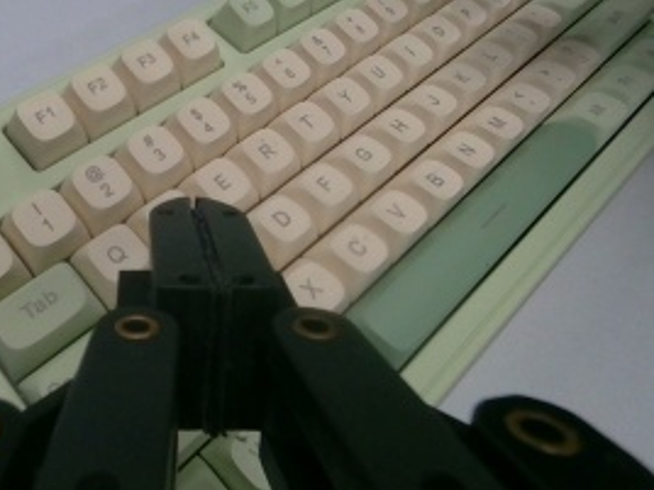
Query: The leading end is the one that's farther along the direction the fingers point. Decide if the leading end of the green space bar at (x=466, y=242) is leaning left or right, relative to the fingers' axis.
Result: Right.
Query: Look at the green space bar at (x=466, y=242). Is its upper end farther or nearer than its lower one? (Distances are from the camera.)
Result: Farther.
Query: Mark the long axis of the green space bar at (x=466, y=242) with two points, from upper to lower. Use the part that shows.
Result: (x=578, y=124) and (x=370, y=343)
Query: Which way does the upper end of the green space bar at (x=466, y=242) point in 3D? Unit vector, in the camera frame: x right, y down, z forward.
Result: (0.59, -0.55, 0.59)
